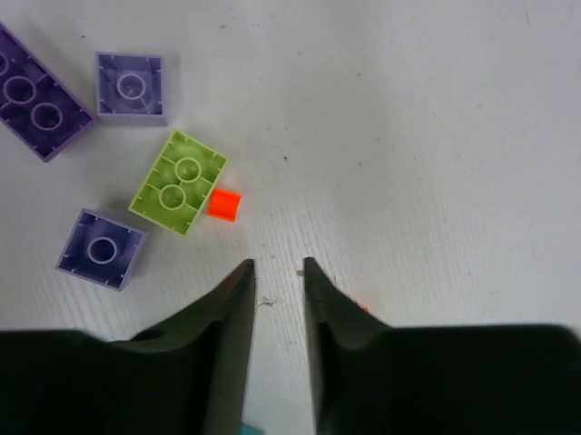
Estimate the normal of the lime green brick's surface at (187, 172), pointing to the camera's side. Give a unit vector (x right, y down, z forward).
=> [0.28, -0.07, -0.96]
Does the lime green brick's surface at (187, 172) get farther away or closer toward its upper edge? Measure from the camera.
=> Farther away
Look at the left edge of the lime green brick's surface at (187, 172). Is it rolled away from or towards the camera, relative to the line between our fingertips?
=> Towards the camera
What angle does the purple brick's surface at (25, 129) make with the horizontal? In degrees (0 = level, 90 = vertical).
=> 5 deg
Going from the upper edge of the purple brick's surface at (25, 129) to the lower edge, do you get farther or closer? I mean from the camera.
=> Closer
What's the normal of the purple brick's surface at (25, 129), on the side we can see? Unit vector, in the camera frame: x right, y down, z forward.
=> [0.26, -0.09, -0.96]
